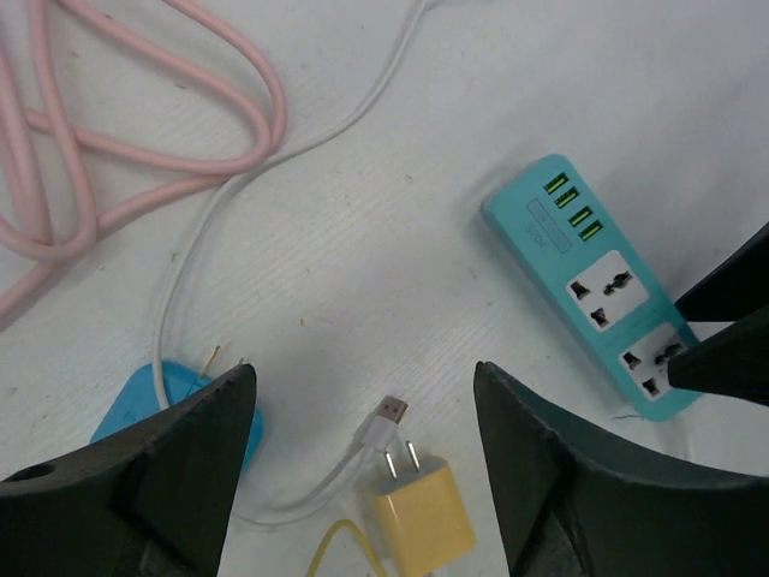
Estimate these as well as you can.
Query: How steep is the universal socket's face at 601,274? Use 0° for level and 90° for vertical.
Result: 9 degrees
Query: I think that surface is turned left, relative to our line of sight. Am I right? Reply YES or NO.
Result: NO
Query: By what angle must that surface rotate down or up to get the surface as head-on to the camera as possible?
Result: Turn it 6 degrees down
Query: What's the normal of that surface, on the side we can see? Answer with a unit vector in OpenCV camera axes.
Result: (0.11, -0.06, -0.99)
